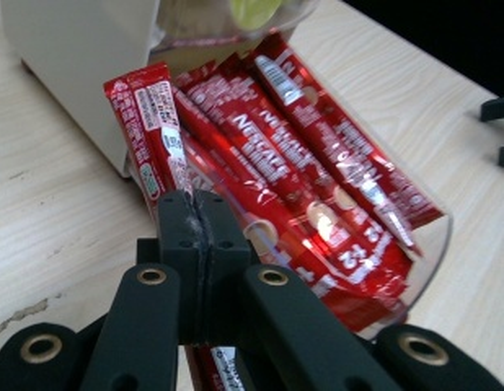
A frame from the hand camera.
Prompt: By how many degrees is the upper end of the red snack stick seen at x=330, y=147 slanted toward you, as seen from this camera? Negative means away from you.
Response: -1

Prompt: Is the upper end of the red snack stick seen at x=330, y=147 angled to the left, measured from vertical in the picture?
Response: Yep.

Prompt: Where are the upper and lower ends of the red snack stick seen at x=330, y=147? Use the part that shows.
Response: x=252, y=53 and x=417, y=252

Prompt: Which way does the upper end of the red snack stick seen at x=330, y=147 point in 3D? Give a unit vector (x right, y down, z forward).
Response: x=-0.59, y=-0.81, z=0.04

